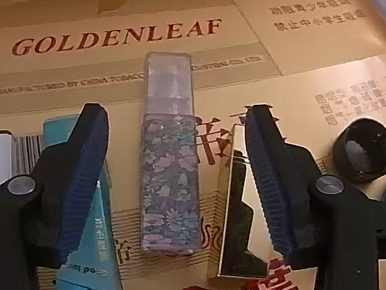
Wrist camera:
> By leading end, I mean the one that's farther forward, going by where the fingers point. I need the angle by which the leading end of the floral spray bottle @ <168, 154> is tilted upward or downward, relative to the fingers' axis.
32° up.
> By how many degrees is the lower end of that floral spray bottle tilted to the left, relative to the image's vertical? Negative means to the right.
-1
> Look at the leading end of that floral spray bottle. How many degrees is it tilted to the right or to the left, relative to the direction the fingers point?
2° left.
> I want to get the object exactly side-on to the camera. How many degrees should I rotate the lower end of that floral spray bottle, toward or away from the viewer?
Turn it 23° away from the viewer.
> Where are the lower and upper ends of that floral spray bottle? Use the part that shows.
<171, 255> and <167, 52>
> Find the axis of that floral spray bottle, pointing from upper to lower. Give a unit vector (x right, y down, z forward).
x=0.05, y=0.92, z=-0.38
